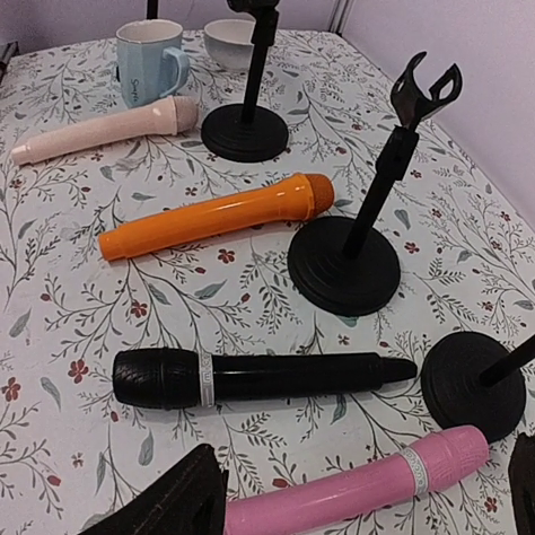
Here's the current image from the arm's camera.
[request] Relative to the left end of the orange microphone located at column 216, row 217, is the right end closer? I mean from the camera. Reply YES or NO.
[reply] NO
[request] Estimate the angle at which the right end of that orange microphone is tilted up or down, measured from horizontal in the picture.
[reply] 15 degrees up
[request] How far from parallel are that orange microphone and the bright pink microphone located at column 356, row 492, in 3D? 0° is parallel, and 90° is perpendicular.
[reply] 11 degrees
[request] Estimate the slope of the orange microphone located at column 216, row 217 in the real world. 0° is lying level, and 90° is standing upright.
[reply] 4 degrees
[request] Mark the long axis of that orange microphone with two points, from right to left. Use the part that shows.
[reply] column 333, row 189 and column 101, row 251
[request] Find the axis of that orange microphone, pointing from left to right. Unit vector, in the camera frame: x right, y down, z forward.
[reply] x=0.93, y=-0.28, z=0.26
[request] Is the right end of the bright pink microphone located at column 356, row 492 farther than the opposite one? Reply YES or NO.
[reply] YES
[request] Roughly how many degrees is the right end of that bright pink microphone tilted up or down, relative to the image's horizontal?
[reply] 18 degrees up
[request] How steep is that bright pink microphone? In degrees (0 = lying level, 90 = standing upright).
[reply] 5 degrees
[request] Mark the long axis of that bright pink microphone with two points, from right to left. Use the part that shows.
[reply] column 486, row 440 and column 220, row 527
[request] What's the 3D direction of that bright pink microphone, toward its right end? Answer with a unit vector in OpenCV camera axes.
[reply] x=0.98, y=-0.13, z=0.15
